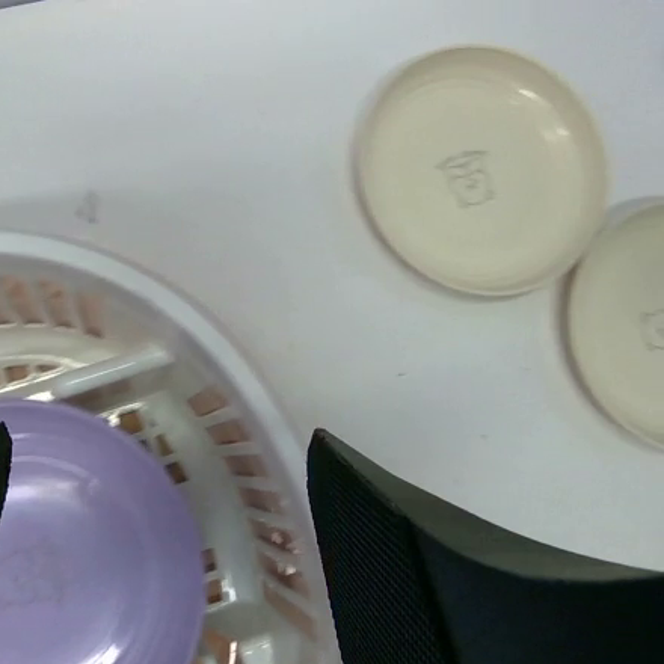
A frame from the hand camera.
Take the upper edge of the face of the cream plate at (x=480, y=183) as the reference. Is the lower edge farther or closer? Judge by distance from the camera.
closer
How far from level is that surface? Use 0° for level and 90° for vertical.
2 degrees
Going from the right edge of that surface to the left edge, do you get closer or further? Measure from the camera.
closer
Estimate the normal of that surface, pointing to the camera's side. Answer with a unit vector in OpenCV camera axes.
[0.30, -0.13, -0.95]
